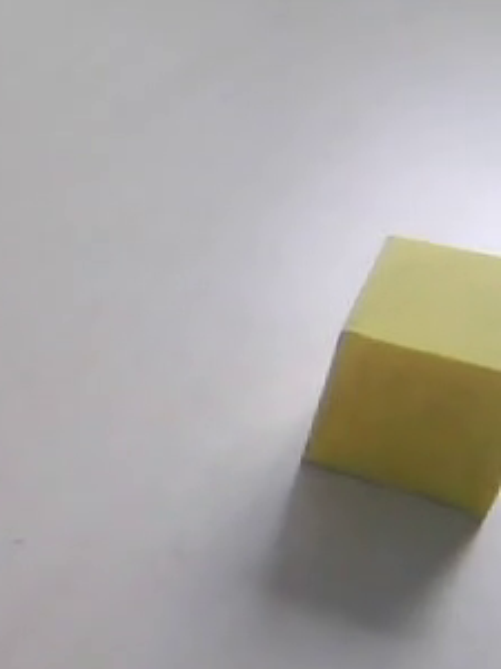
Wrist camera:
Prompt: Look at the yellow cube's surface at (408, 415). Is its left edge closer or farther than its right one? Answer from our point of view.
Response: Farther.

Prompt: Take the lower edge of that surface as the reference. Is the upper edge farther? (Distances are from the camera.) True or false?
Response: False.

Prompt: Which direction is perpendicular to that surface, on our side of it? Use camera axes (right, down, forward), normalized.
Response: [-0.30, 0.49, -0.82]

